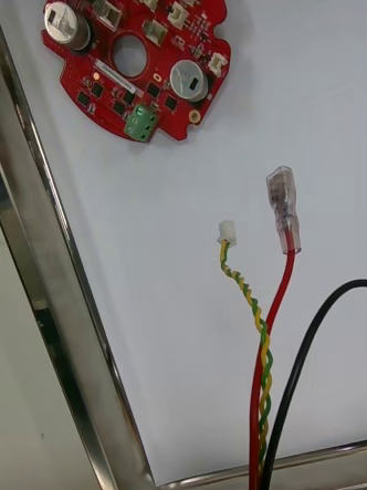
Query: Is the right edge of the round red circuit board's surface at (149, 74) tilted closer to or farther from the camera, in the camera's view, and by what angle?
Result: closer by 19 degrees
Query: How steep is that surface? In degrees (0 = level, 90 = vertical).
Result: 10 degrees
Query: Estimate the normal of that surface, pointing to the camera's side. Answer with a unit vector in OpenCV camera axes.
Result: [-0.26, 0.18, -0.95]
